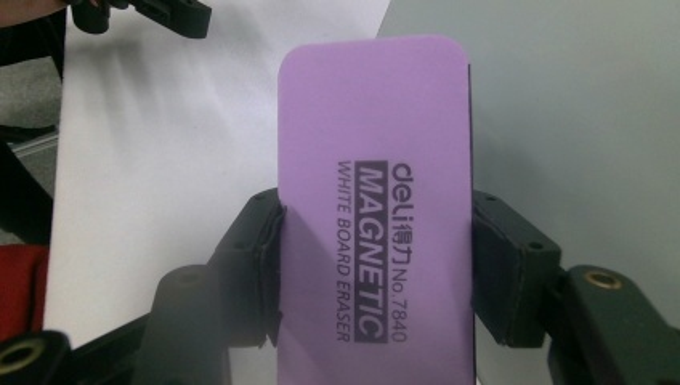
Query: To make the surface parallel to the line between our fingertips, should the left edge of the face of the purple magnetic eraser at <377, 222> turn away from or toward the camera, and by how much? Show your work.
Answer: Normal (right, down, forward): x=-0.14, y=-0.04, z=-0.99
Line between the fingertips: x=1.00, y=0.01, z=0.01
Result: turn it 8 degrees toward the camera
